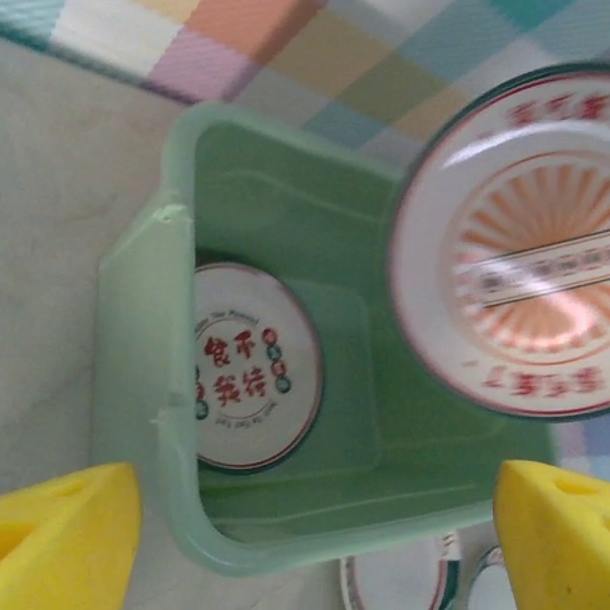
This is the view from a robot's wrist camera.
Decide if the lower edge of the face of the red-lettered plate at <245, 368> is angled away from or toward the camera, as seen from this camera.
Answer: Toward.
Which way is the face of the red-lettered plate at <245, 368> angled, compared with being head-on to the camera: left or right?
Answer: Right.
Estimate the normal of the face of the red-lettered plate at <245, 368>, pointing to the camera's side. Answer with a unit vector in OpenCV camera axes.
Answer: x=0.61, y=-0.28, z=-0.74
